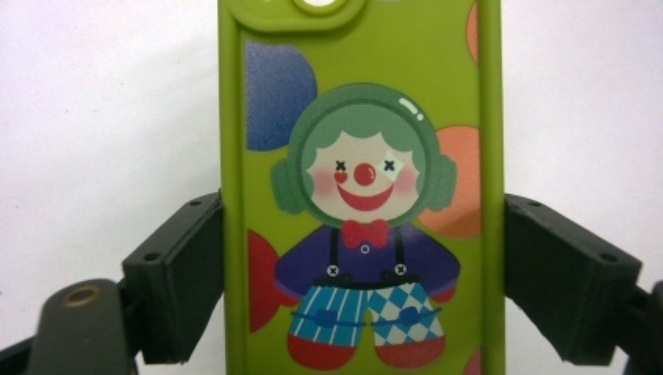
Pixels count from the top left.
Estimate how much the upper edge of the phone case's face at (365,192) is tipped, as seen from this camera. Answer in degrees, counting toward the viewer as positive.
2
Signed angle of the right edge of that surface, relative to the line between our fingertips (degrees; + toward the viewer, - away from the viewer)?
0
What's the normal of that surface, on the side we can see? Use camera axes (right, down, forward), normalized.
(0.01, 0.02, -1.00)
